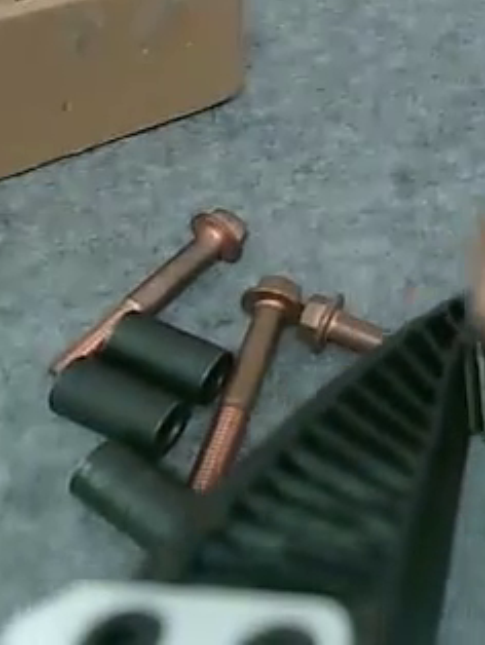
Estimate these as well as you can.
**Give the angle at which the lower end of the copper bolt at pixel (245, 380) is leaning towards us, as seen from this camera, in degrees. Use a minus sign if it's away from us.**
29

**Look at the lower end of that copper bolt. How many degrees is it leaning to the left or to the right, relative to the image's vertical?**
20 degrees left.

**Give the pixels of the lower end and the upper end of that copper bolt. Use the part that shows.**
(205, 492) and (282, 277)

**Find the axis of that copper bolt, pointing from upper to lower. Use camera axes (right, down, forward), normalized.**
x=-0.27, y=0.81, z=-0.52

